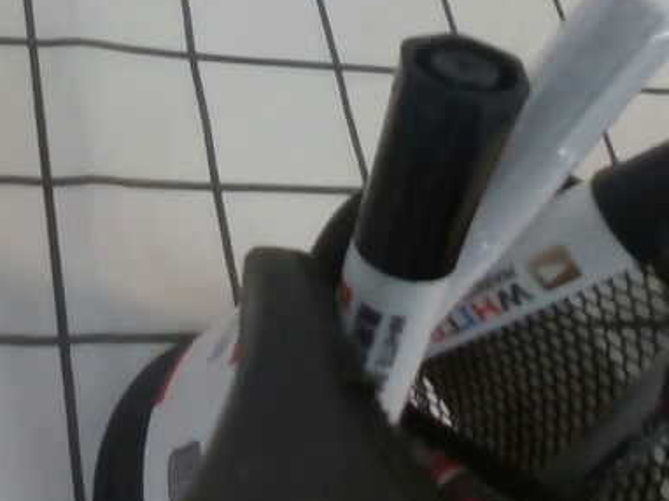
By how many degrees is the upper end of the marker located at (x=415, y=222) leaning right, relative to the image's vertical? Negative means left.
16
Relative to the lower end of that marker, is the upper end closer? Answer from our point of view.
Yes
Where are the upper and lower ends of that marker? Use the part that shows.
(x=469, y=38) and (x=362, y=408)
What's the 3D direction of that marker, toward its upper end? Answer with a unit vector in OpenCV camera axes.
[0.18, -0.74, -0.65]
